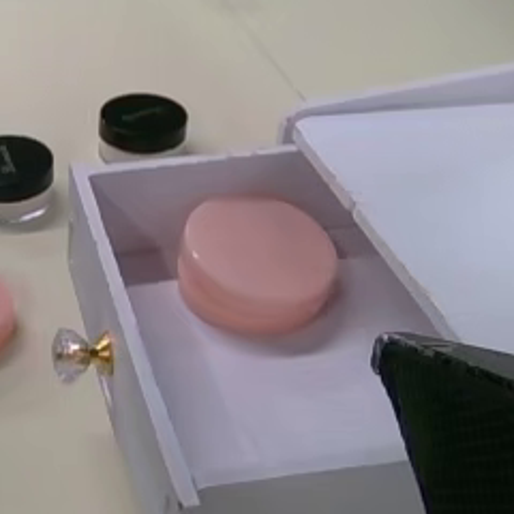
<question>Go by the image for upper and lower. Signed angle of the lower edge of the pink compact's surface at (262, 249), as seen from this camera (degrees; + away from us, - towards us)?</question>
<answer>-45</answer>
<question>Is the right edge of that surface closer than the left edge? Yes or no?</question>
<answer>no</answer>
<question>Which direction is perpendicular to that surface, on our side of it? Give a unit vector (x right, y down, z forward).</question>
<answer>(0.22, -0.68, -0.70)</answer>
